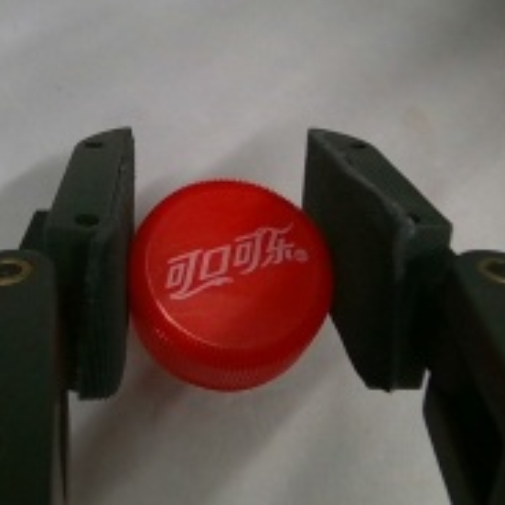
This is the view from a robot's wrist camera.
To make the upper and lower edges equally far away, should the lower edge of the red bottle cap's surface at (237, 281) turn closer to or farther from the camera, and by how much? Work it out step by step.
Normal (right, down, forward): (0.21, -0.37, -0.90)
Result: turn it farther from the camera by 19°

